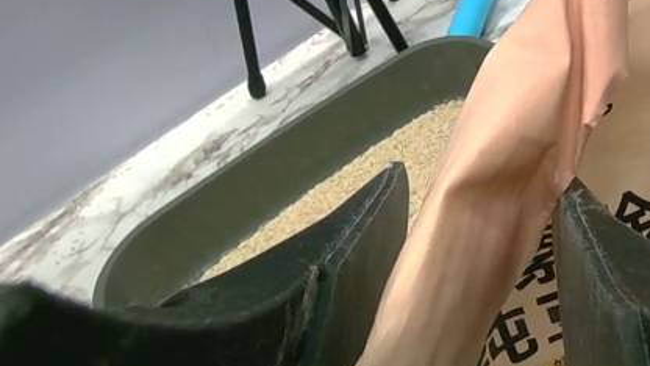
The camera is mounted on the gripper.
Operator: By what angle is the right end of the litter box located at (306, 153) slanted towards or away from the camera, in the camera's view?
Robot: Away from the camera by 4°.
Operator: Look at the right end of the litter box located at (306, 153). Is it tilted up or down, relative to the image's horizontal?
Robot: Up.
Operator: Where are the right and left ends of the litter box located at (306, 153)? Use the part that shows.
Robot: (481, 32) and (92, 301)
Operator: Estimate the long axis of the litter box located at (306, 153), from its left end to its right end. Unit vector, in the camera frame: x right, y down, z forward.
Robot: (0.81, -0.59, 0.06)
